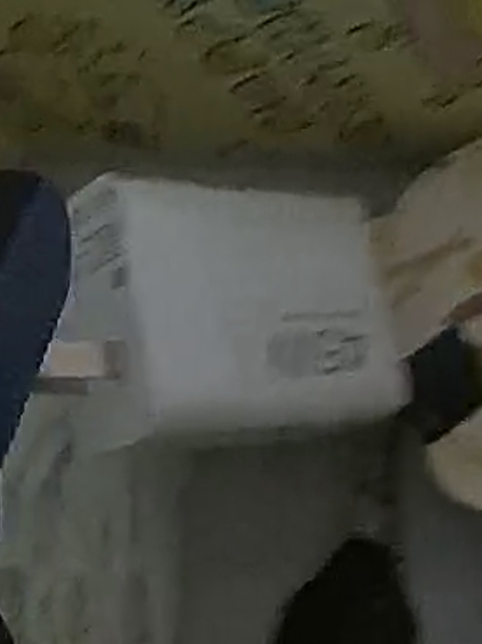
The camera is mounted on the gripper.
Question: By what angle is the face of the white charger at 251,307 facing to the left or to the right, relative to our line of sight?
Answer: right by 37 degrees

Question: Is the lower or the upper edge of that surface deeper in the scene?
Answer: upper

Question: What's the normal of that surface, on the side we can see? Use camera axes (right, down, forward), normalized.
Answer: x=0.57, y=-0.20, z=-0.79

